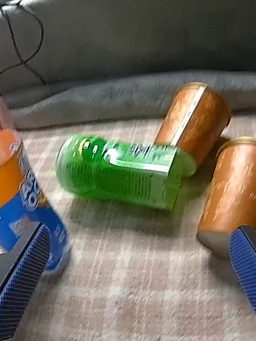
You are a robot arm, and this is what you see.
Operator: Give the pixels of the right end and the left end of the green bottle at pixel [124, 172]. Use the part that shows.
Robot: [192, 184] and [56, 160]
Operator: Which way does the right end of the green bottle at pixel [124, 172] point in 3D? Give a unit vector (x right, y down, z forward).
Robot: (0.93, 0.16, -0.32)
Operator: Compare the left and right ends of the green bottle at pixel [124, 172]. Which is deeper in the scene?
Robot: Left
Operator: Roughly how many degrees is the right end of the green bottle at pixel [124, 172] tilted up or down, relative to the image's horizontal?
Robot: 10 deg down
